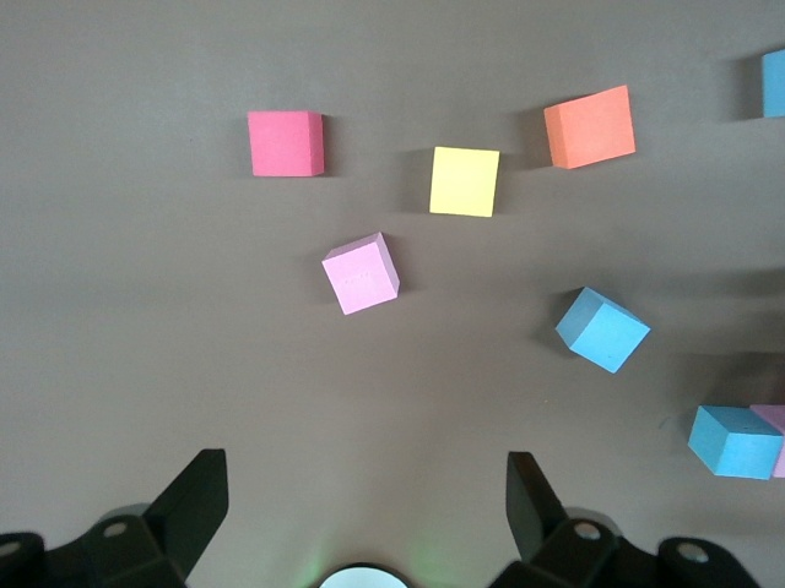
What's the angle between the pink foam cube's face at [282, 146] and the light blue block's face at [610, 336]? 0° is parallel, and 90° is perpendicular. 2°
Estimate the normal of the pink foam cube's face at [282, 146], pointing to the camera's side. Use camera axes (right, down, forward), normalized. (-0.04, 0.30, -0.95)
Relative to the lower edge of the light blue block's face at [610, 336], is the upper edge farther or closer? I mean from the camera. closer
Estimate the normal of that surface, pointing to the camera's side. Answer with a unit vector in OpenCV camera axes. (-0.07, 0.30, -0.95)
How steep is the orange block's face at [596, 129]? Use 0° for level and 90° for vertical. 1°
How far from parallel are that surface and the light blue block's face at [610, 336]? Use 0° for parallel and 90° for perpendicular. 1°
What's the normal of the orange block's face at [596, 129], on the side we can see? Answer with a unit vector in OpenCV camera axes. (-0.07, 0.31, -0.95)
